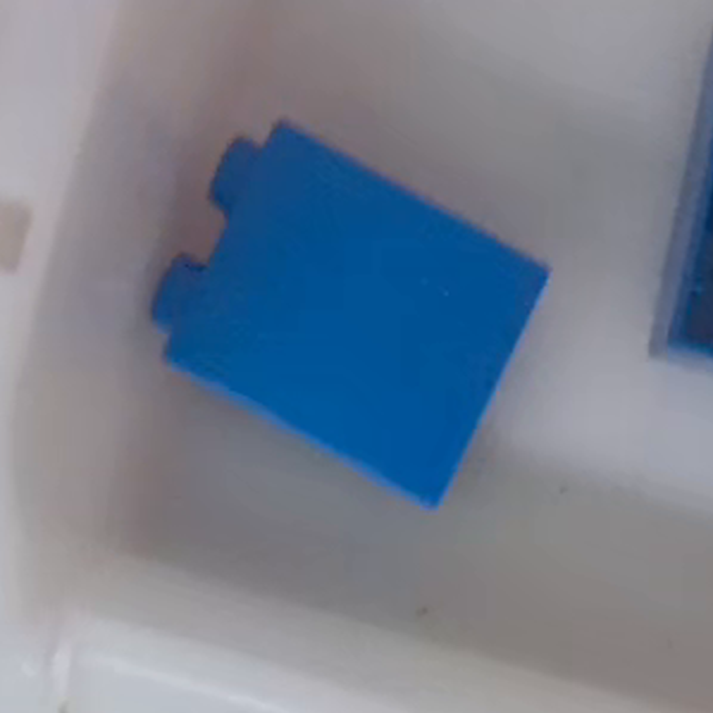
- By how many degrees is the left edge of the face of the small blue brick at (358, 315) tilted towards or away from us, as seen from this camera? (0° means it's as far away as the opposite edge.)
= Away by 3°
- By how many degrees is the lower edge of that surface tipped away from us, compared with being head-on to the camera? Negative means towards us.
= 5
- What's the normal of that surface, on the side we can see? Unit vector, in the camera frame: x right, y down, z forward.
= [-0.05, 0.11, -0.99]
